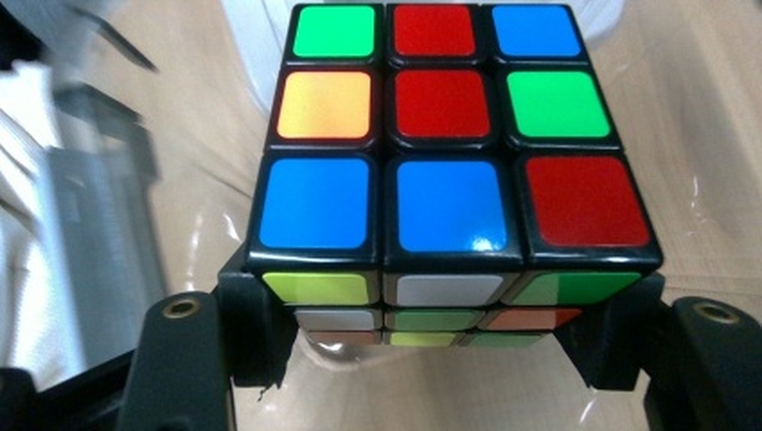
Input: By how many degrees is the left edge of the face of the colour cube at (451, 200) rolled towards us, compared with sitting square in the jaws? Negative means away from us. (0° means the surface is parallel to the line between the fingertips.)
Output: -1
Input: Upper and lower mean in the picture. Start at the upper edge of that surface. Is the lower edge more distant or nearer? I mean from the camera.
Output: nearer
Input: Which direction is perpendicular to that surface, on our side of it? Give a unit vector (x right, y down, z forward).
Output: [-0.01, -0.42, -0.91]
